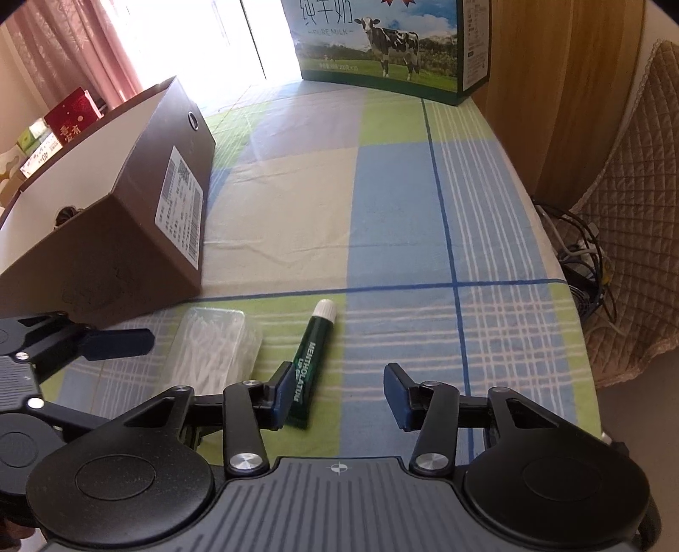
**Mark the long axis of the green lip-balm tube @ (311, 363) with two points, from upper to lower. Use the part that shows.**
(327, 298) and (295, 427)

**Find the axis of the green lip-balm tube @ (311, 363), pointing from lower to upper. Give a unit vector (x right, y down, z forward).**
[0.20, -0.85, 0.48]

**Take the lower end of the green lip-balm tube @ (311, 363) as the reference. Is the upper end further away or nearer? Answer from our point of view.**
Further away

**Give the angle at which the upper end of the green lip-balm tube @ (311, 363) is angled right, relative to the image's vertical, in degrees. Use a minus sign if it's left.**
14

